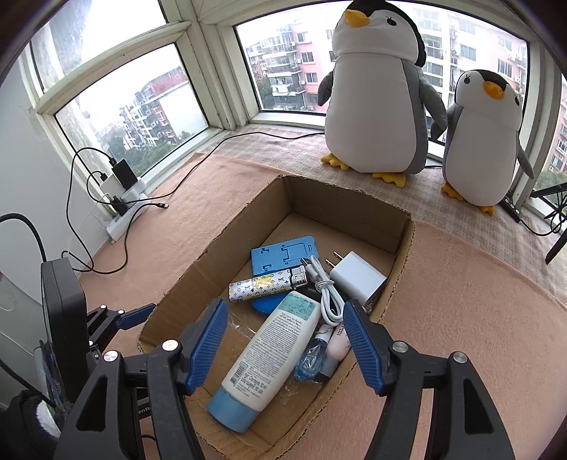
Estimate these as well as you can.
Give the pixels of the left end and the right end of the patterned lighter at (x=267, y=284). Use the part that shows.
(x=227, y=293) and (x=306, y=274)
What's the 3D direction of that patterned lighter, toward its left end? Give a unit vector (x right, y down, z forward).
x=-0.96, y=0.27, z=0.03
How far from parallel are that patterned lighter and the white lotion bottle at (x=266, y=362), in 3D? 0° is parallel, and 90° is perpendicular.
50 deg
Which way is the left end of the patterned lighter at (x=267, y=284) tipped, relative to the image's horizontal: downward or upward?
down
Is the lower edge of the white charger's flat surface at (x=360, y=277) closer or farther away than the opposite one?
closer
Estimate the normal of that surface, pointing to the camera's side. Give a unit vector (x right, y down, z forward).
x=-0.22, y=-0.62, z=-0.75
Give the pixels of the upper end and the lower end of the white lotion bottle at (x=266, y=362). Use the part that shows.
(x=305, y=295) and (x=224, y=425)
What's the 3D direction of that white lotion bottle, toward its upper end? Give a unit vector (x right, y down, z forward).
x=0.50, y=-0.71, z=0.51
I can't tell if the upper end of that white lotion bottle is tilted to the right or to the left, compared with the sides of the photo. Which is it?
right
